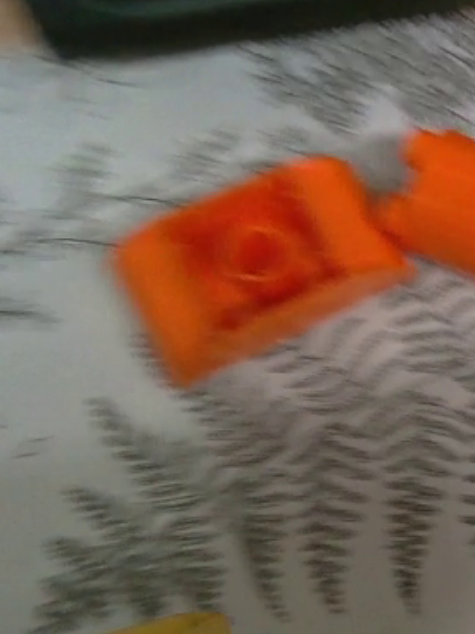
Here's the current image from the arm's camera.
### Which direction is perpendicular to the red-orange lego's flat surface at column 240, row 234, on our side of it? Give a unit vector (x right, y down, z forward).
x=-0.24, y=-0.25, z=-0.94

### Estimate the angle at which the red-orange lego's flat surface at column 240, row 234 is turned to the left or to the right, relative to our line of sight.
14 degrees left

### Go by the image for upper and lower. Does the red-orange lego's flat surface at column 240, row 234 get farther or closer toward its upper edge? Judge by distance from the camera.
farther

